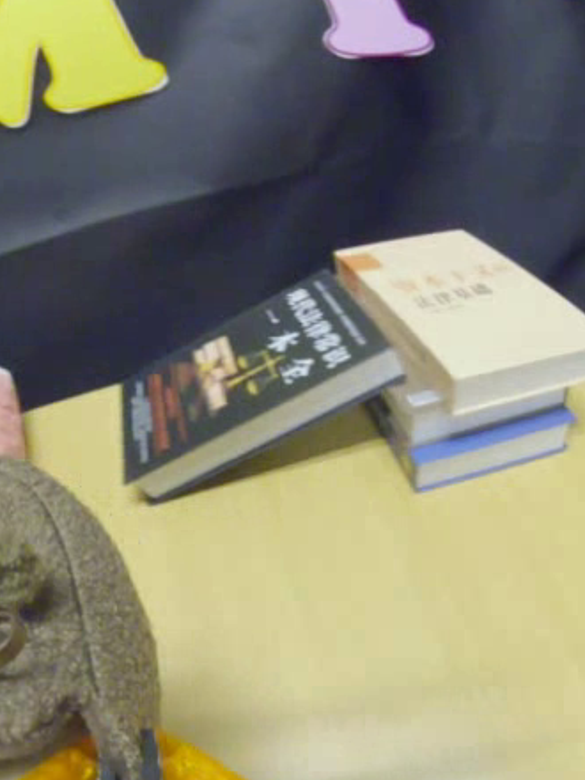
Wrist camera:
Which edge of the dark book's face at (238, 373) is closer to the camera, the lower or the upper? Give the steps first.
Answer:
Normal (right, down, forward): x=-0.44, y=-0.62, z=-0.65
Result: the lower edge
